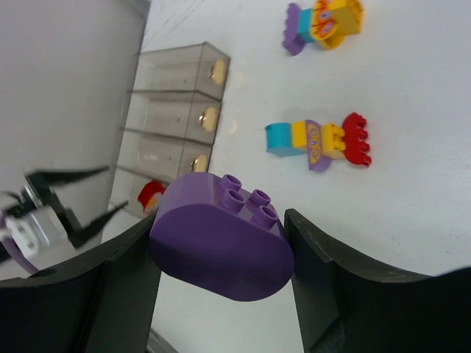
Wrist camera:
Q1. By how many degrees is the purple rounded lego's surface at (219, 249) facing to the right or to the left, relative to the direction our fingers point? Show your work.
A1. Normal (right, down, forward): (0.05, 0.35, -0.94)
Fingers: (0.00, -0.76, 0.65)
Result: to the right by 4°

